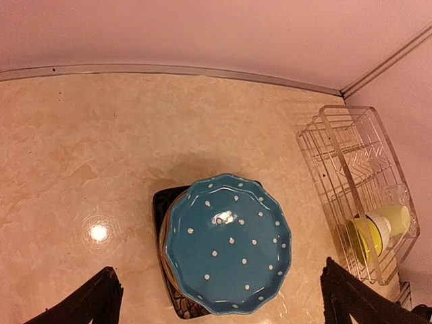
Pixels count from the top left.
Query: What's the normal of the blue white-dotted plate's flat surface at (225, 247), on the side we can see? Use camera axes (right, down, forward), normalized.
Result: (0.45, -0.39, -0.80)
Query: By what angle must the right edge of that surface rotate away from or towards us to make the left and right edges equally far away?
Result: Turn it towards us by 29 degrees.
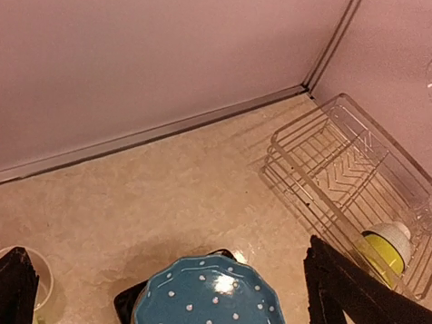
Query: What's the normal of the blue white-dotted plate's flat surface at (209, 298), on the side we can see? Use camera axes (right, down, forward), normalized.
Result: (0.32, -0.61, -0.73)
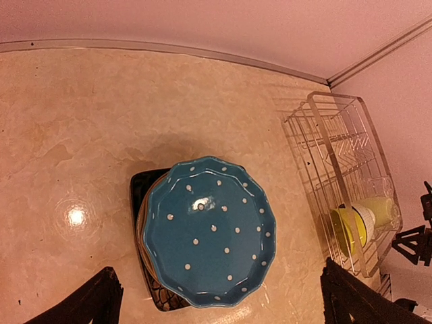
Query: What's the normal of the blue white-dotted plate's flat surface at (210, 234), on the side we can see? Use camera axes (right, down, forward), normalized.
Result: (0.53, -0.32, -0.78)
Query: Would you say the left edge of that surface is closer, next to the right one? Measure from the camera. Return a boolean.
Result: True
